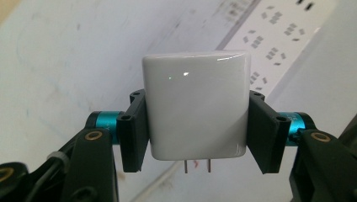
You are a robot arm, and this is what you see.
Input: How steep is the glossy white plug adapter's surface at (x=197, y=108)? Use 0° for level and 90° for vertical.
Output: 17°.
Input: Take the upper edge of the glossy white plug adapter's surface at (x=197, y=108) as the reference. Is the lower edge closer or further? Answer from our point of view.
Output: Further.
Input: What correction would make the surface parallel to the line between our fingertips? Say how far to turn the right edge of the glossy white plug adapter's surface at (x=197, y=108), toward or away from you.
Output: 0°.
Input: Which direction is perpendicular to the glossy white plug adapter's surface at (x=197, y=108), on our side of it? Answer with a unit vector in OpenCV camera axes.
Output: [0.00, 0.27, -0.96]
